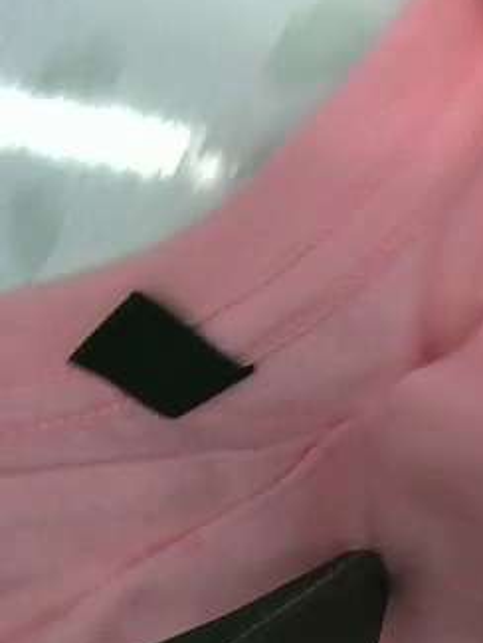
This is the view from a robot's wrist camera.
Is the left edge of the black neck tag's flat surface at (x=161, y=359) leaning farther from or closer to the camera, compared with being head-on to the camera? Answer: farther
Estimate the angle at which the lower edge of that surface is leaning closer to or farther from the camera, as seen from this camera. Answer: farther by 9 deg
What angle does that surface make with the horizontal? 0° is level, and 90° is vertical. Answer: 2 deg
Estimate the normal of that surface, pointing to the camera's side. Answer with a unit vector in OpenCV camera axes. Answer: (-0.13, 0.11, -0.99)
